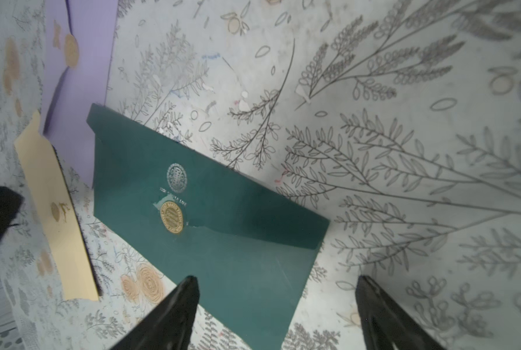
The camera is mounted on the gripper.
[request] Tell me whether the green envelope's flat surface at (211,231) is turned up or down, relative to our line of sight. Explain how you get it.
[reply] Normal (right, down, forward): x=-0.49, y=0.17, z=-0.85
Result: down
